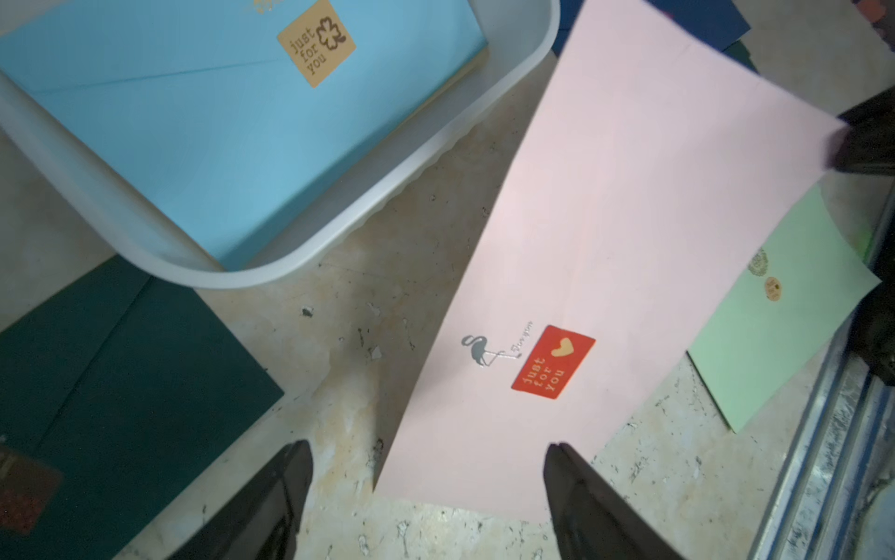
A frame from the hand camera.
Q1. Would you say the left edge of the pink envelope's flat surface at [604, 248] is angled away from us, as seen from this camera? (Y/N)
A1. N

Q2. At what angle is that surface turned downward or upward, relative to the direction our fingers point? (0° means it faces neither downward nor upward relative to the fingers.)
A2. 1 degree up

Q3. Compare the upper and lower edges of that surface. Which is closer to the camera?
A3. upper

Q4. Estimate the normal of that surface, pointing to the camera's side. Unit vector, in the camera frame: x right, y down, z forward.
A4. x=0.14, y=0.44, z=-0.89

